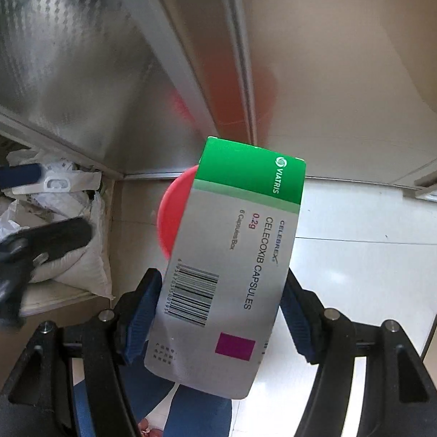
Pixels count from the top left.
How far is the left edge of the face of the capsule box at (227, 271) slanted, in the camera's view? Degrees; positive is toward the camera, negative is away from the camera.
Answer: -1
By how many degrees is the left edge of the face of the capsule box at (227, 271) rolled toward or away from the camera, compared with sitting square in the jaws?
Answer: 3 deg away from the camera.
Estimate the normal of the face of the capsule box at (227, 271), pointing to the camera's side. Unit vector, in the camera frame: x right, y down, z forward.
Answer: x=-0.05, y=-0.19, z=-0.98
